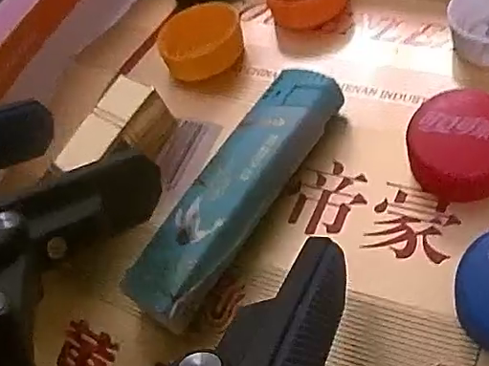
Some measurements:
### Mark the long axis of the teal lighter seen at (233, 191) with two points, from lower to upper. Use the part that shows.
(149, 313) and (323, 72)

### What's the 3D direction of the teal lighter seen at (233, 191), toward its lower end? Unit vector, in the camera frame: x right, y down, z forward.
x=-0.58, y=0.77, z=-0.26

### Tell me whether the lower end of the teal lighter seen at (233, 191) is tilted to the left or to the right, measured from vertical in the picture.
left

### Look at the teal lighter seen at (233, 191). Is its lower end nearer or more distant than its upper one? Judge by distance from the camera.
nearer

